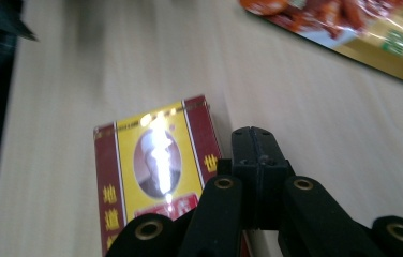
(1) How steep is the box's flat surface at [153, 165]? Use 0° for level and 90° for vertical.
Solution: 2 deg.
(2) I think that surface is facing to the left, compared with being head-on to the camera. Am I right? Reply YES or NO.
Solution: YES
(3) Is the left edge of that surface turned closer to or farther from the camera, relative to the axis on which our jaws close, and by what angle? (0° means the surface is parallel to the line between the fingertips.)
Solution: Farther by 7 deg.
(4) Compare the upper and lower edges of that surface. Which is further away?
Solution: Upper.
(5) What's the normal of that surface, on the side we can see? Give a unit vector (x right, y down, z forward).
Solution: (-0.21, -0.36, -0.91)
